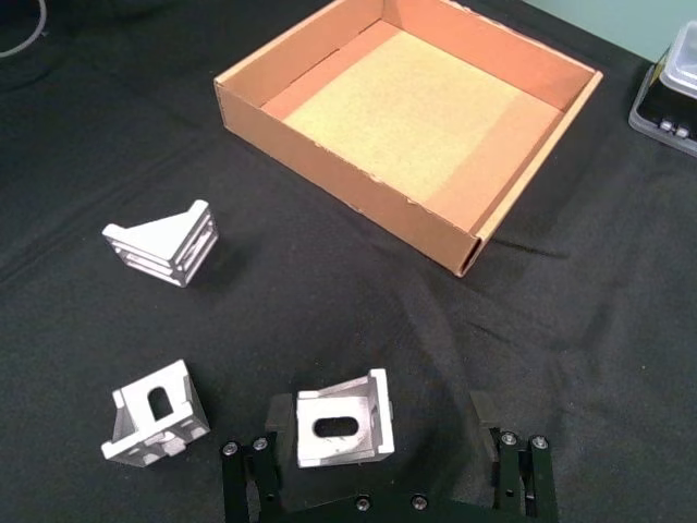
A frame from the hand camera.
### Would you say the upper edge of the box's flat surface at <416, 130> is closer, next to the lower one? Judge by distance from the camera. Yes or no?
No.

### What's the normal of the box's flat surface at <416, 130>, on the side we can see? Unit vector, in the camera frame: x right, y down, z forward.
[0.10, -0.50, -0.86]

